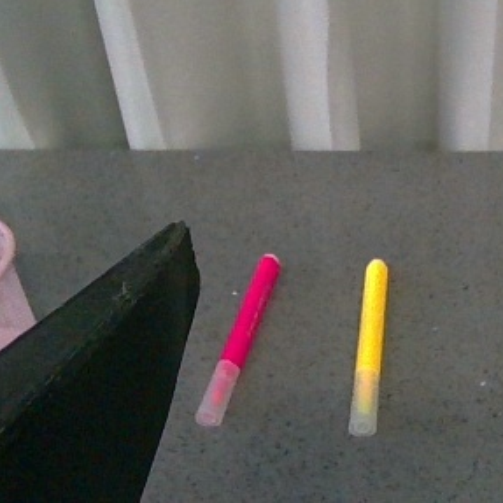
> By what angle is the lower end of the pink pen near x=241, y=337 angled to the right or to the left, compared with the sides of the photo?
22° to the left
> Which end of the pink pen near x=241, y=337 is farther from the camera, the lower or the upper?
the upper end
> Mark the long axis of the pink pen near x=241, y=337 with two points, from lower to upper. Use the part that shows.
x=205, y=426 and x=274, y=255
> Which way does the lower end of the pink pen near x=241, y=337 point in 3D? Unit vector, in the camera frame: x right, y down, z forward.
[-0.29, 0.69, -0.66]
